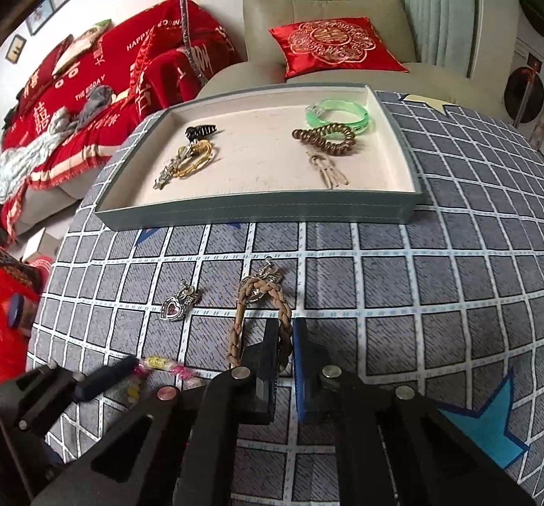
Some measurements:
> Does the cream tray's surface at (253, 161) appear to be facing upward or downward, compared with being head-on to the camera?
upward
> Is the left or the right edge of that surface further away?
the left edge
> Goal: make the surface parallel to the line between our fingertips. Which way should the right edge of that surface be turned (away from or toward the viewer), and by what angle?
turn it 7 degrees away from the viewer
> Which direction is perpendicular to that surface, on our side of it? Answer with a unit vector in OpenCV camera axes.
(-0.16, -0.49, -0.85)
